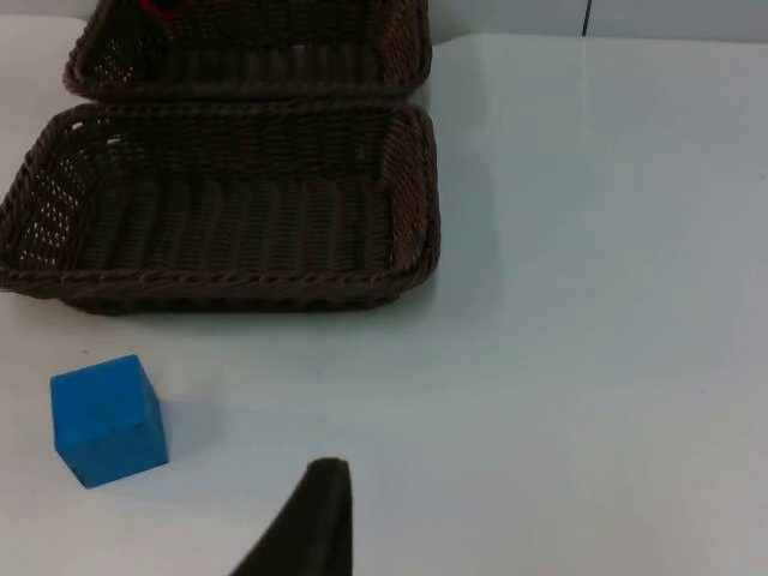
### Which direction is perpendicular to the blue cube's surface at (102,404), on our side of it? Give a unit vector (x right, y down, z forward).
(0.01, -0.64, -0.77)

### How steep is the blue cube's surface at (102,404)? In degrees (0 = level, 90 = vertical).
4°

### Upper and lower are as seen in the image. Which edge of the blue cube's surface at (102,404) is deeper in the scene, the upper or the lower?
upper

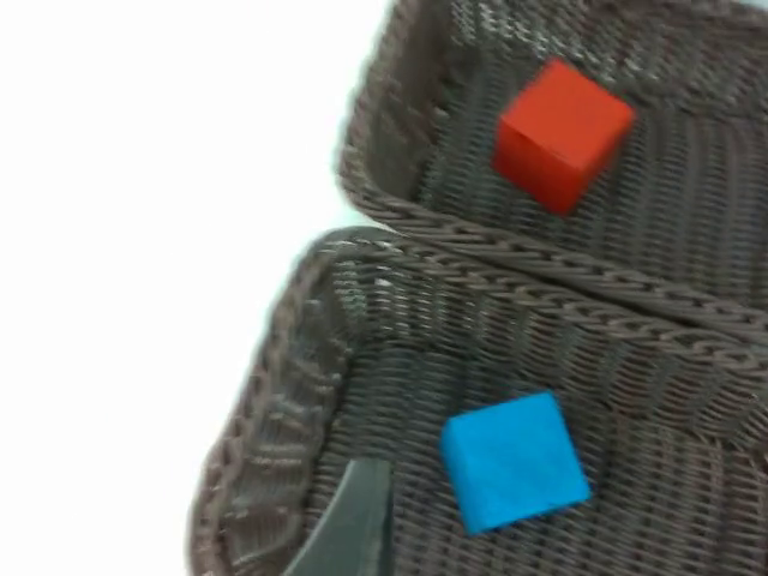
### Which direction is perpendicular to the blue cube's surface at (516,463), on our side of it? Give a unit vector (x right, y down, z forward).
(0.02, -0.39, -0.92)

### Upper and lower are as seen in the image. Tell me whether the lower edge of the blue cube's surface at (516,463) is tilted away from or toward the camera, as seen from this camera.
toward

